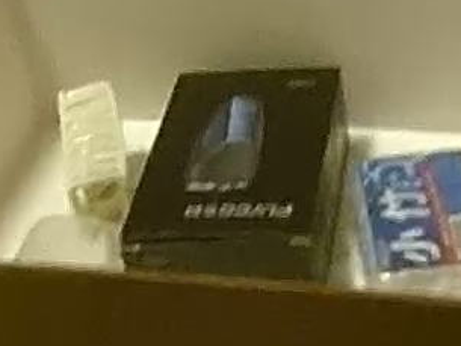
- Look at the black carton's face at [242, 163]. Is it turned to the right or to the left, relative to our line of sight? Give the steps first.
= Normal (right, down, forward): (-0.15, -0.80, -0.59)
Result: left
